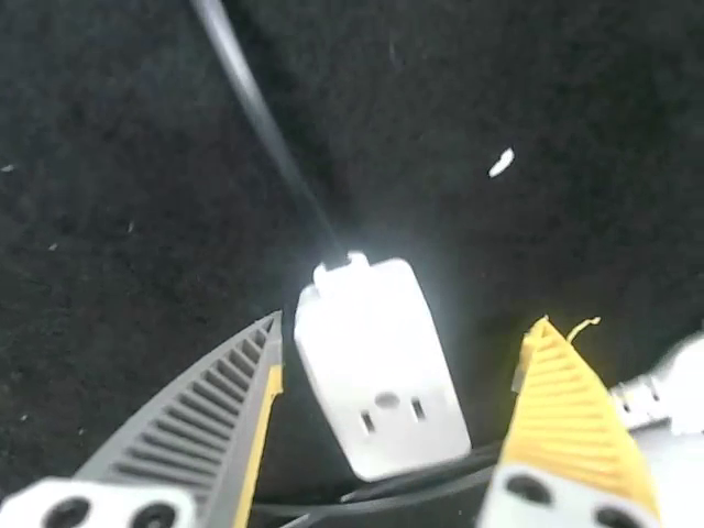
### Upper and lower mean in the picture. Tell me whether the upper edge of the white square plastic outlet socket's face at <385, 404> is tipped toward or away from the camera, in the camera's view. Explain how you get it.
Normal (right, down, forward): x=-0.04, y=0.44, z=-0.90
Result: toward

